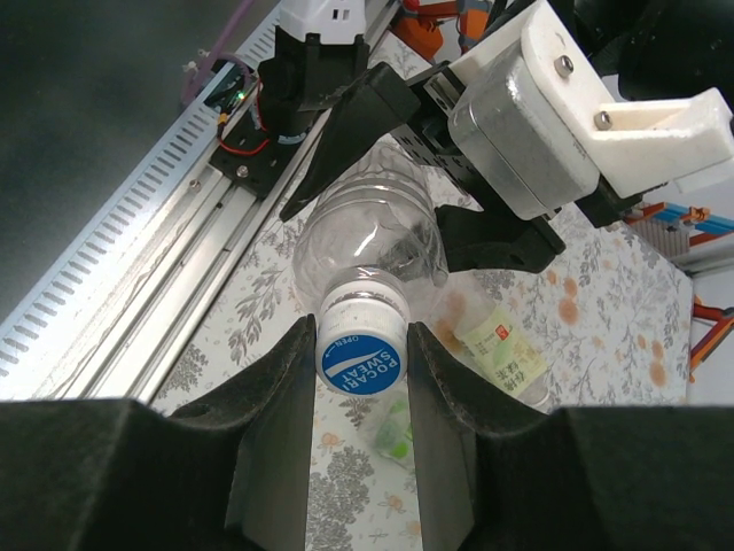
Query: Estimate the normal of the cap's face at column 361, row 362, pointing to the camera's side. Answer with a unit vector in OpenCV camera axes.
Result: [-0.03, 0.48, -0.88]
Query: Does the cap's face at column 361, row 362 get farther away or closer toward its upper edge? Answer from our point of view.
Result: Closer
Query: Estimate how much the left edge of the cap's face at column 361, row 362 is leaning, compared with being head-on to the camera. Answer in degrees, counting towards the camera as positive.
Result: -3
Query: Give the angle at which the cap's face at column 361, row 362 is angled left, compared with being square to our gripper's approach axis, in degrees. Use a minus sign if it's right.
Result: 2
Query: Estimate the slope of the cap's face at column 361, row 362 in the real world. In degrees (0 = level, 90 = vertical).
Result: 53 degrees
